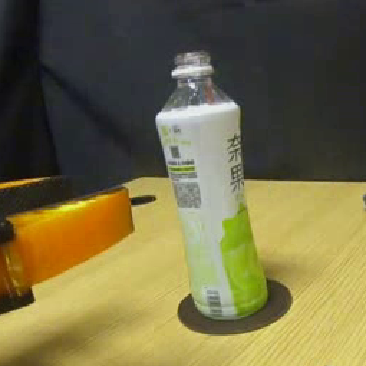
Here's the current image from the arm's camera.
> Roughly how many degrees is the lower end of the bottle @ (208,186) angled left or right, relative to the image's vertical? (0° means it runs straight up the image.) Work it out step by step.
Ends: lower (236,318); upper (190,52)
Result: right by 10°
